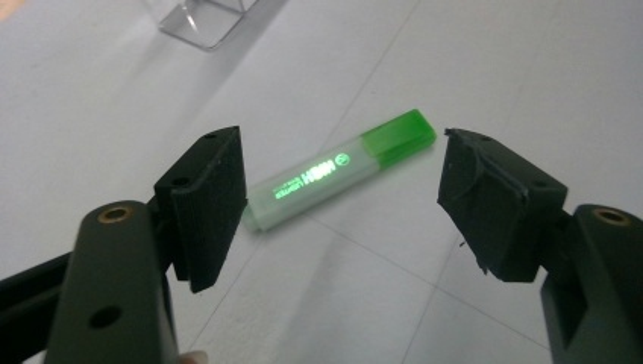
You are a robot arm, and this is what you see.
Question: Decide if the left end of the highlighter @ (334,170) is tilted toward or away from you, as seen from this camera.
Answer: Toward me.

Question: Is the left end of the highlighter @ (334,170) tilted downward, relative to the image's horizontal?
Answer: Yes.

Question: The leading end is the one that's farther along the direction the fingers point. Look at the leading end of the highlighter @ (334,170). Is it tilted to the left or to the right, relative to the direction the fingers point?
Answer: To the right.

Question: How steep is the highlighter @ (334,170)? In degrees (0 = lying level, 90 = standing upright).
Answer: 0 degrees.

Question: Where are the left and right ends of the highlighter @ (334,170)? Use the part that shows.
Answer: (243,217) and (429,121)

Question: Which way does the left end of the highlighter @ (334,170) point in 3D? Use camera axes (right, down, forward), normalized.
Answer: x=-0.88, y=0.46, z=-0.13

